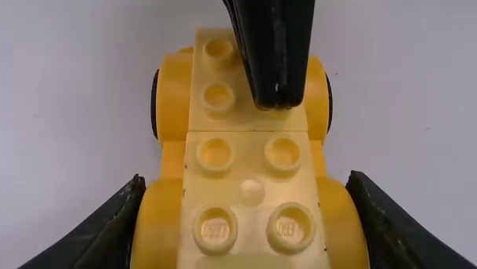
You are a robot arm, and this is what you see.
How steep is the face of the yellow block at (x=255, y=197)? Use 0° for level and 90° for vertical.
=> 3°
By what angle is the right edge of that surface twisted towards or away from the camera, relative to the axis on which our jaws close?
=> 4° away
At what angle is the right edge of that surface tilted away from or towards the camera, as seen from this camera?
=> 7° away
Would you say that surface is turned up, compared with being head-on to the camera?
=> yes
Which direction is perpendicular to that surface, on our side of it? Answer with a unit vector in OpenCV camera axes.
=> [0.07, -0.41, -0.91]
